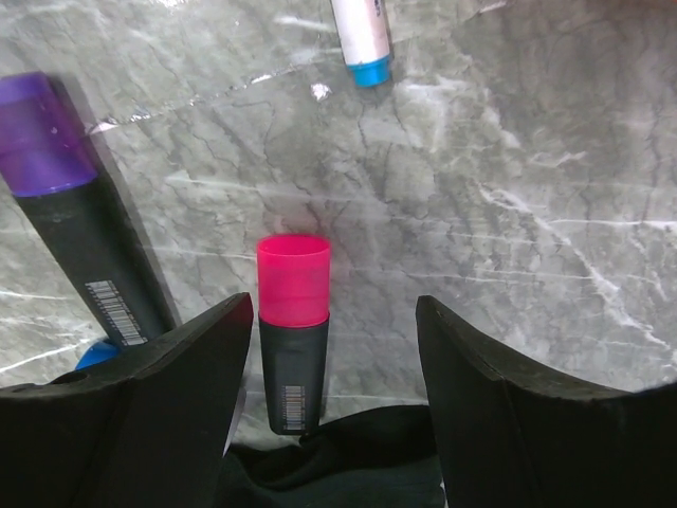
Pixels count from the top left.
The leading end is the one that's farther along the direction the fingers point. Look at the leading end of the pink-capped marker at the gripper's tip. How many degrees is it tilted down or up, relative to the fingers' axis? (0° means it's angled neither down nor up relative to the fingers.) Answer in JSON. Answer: {"direction": "up", "degrees": 72}
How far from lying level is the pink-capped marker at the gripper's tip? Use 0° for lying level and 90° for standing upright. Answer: 2 degrees
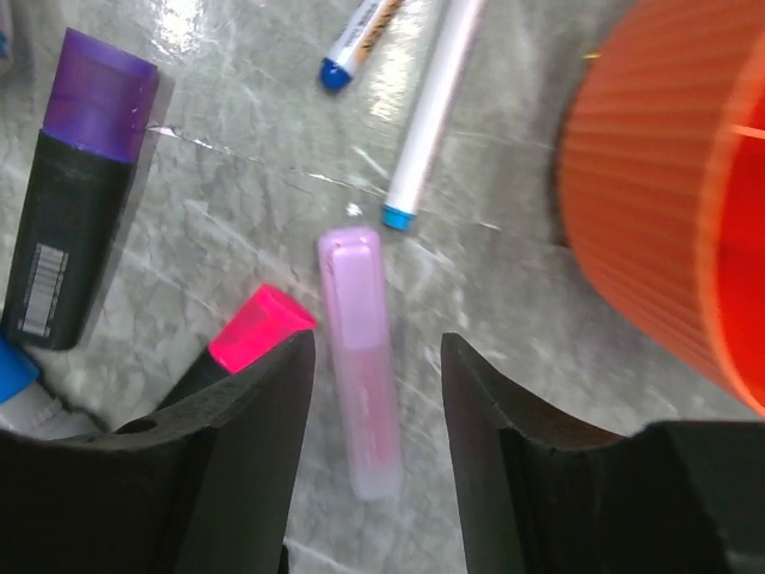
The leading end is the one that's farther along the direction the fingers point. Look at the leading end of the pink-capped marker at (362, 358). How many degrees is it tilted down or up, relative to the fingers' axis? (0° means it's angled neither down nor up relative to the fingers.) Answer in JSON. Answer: {"direction": "up", "degrees": 61}
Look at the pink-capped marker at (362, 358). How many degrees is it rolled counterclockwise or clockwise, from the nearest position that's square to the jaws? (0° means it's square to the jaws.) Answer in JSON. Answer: {"direction": "counterclockwise", "degrees": 5}
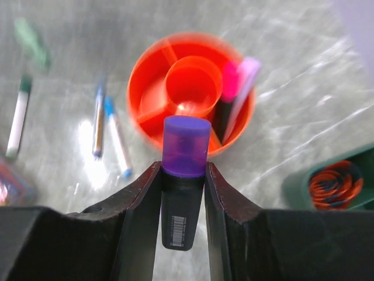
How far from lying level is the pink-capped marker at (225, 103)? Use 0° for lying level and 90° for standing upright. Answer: 37 degrees
